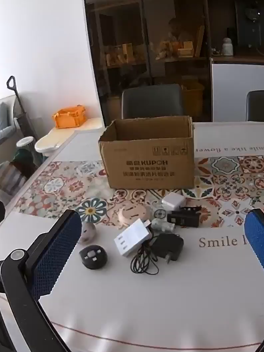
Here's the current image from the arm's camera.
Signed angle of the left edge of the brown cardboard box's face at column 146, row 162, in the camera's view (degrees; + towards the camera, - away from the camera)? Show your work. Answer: Normal (right, down, forward): (-0.20, 0.58, -0.79)
Result: -10
